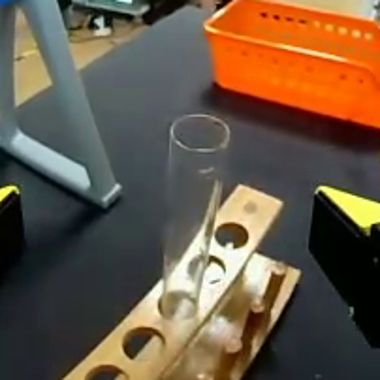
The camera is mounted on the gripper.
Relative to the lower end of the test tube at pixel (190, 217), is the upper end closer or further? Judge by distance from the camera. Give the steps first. Ends: upper (201, 114); lower (176, 319)
Axis, lower to upper (right, down, forward): x=0.07, y=-0.69, z=-0.72
Result: closer
